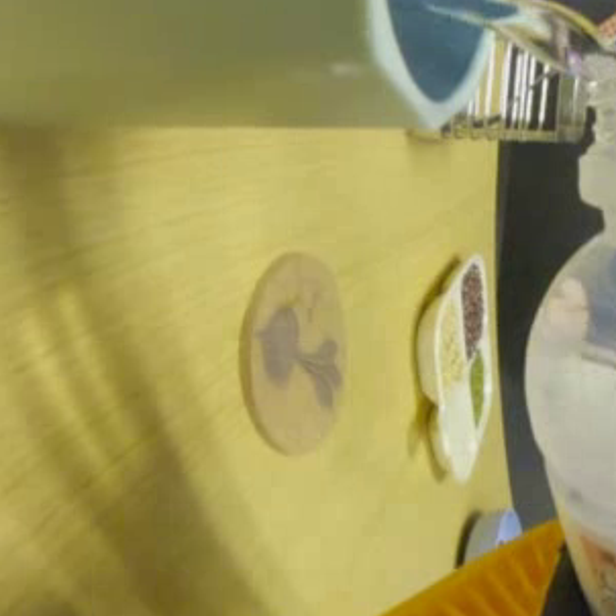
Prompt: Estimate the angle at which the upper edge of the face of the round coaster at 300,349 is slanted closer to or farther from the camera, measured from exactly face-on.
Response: Closer to the camera by 3 degrees

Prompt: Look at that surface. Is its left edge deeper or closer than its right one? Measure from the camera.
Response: Closer

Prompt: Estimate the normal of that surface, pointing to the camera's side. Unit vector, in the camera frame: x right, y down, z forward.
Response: x=0.90, y=0.02, z=-0.44

